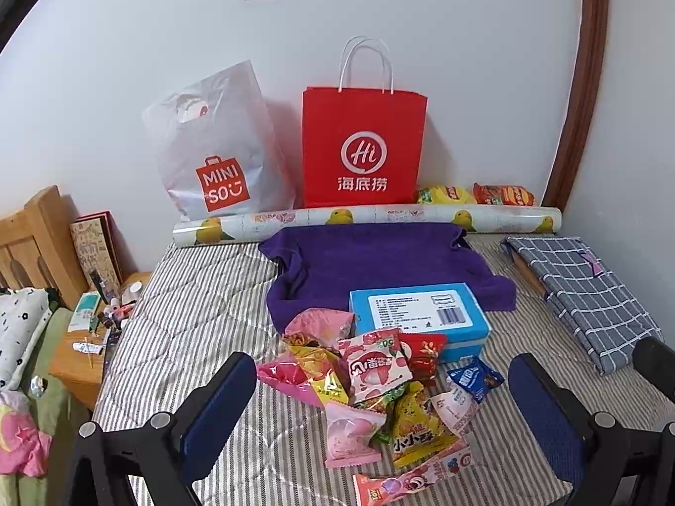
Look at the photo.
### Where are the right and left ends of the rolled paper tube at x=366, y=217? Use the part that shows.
x=561, y=217 and x=171, y=232

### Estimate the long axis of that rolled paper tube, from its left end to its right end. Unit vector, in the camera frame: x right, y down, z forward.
[0.99, -0.06, 0.09]

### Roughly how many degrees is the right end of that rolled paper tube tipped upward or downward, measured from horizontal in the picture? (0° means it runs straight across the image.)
upward by 2°

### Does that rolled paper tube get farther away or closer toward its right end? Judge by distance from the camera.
farther away

